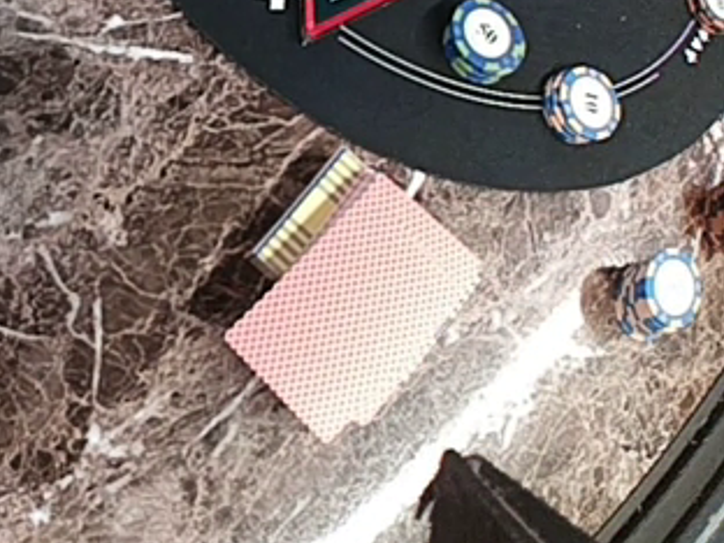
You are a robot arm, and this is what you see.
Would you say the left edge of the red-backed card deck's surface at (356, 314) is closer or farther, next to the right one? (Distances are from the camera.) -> Closer
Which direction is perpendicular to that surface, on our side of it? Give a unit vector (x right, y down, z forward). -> [0.33, -0.12, -0.93]
